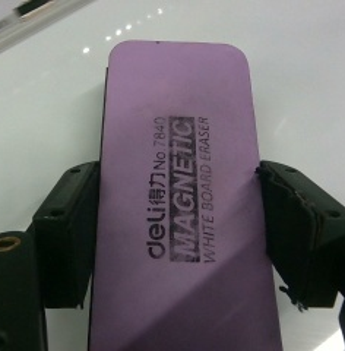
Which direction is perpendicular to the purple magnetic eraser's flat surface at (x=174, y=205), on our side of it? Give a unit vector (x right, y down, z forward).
[0.10, -0.35, -0.93]
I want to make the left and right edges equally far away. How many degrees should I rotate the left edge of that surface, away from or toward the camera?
turn it away from the camera by 6 deg
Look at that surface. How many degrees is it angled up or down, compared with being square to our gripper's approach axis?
up by 39 deg
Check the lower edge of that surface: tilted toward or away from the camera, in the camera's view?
toward
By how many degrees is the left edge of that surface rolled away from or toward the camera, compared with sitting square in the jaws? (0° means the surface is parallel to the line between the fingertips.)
toward by 2 deg
